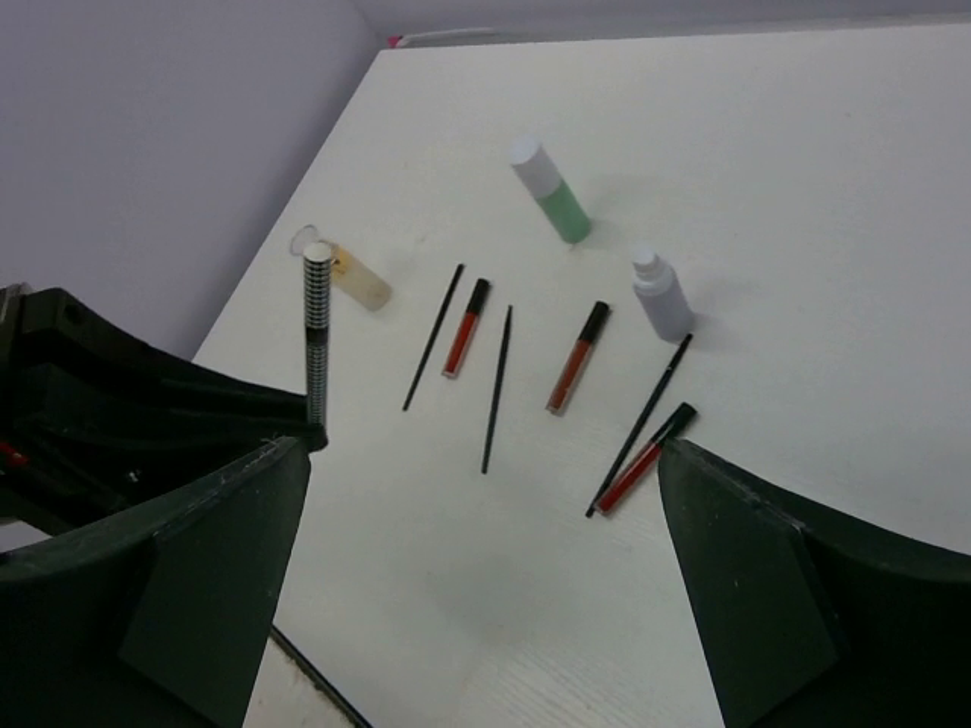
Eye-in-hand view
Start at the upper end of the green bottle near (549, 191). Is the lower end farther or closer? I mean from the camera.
farther

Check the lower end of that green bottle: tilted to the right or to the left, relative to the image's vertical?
right

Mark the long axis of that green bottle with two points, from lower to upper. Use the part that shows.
(582, 239) and (515, 141)

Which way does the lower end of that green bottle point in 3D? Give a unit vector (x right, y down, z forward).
[0.50, 0.40, 0.77]

